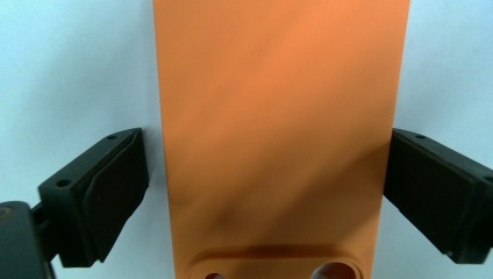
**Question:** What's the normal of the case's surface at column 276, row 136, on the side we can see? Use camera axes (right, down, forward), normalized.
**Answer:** [0.01, 0.25, -0.97]

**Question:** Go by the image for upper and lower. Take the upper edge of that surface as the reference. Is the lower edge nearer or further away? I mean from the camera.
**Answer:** Further away.

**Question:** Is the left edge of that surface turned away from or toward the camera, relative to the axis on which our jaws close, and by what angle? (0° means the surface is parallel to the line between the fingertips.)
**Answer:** Toward the camera by 1°.

